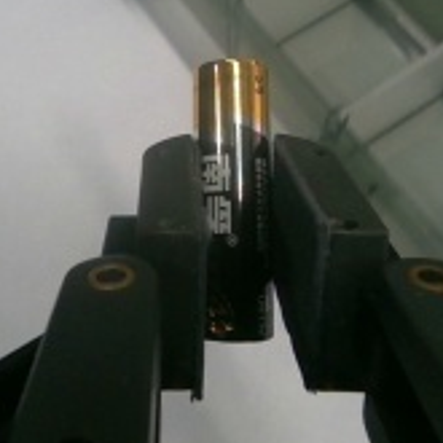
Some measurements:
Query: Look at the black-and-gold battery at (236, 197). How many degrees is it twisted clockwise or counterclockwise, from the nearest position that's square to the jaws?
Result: 4° counterclockwise
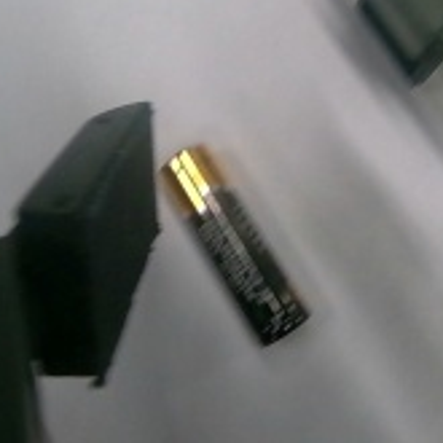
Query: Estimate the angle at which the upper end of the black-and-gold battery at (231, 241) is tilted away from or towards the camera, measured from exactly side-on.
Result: 5° away from the camera
